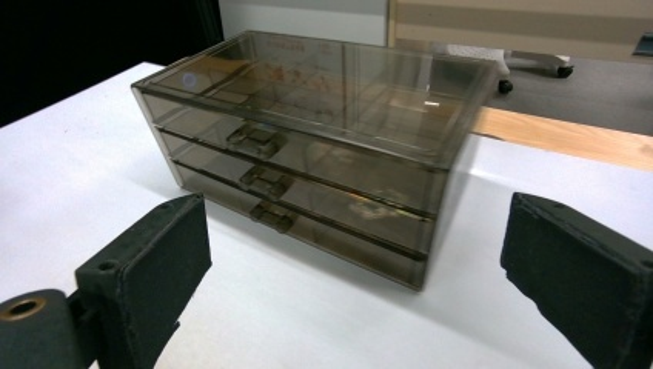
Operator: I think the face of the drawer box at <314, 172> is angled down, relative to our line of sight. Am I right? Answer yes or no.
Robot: yes
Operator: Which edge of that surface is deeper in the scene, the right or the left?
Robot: the left edge
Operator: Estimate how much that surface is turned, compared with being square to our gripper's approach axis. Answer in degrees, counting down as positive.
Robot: 26
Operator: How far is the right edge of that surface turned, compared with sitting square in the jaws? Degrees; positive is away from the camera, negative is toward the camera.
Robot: -31
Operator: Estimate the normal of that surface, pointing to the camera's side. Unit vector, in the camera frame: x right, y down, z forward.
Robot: (-0.51, 0.60, -0.62)
